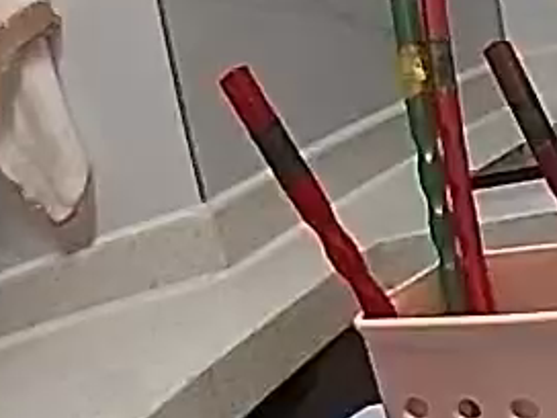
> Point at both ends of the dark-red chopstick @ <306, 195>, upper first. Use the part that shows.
<229, 68> and <386, 321>
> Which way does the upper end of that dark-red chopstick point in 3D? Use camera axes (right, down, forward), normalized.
[-0.56, -0.83, -0.02]
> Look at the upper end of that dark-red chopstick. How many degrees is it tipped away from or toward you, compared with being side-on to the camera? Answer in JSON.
{"direction": "toward", "degrees": 1}
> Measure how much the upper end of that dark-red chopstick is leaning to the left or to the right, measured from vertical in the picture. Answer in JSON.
{"direction": "left", "degrees": 32}
